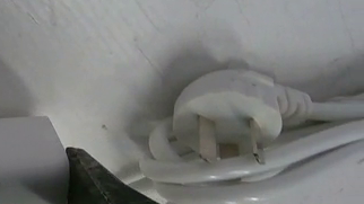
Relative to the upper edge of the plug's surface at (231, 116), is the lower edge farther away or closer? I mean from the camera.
Farther away

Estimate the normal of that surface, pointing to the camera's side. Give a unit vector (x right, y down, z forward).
(-0.03, 0.59, -0.81)

